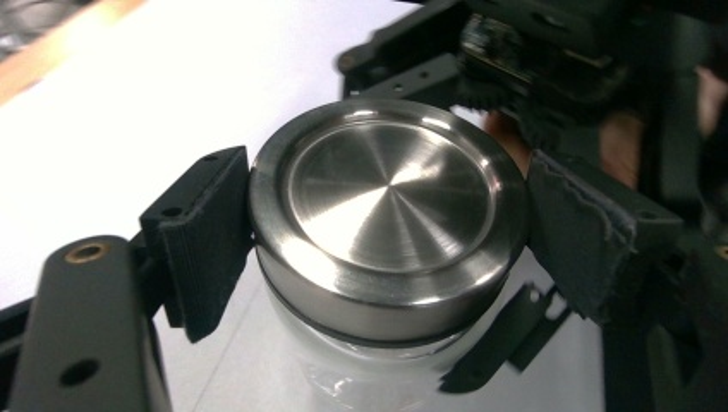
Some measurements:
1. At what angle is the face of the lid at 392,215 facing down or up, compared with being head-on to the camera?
up by 33°
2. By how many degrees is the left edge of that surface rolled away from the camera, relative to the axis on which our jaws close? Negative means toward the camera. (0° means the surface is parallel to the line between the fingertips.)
-2
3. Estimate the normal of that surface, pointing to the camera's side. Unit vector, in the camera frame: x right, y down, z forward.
(0.04, -0.56, -0.83)
